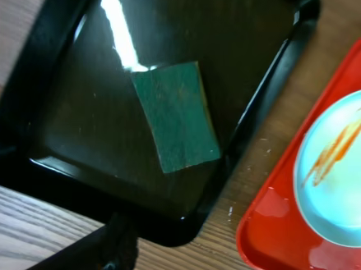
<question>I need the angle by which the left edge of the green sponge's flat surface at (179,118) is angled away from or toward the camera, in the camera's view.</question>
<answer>8° away</answer>
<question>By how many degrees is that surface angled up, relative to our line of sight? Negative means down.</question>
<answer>-10</answer>
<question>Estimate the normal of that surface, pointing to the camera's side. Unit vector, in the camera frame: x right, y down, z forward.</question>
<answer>(-0.13, 0.22, -0.97)</answer>
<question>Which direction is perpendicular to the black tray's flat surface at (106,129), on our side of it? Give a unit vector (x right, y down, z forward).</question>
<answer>(-0.08, 0.19, -0.98)</answer>
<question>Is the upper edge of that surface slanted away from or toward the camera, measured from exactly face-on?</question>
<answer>toward</answer>
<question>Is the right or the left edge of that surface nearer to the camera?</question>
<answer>right</answer>
